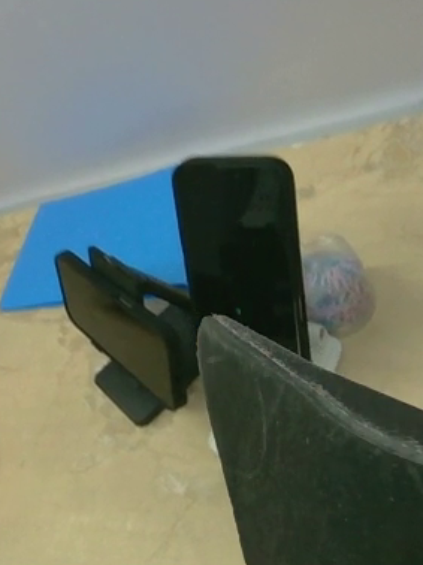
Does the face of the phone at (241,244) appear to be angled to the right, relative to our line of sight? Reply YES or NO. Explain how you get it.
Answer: Normal (right, down, forward): (-0.48, 0.45, -0.75)
Result: NO
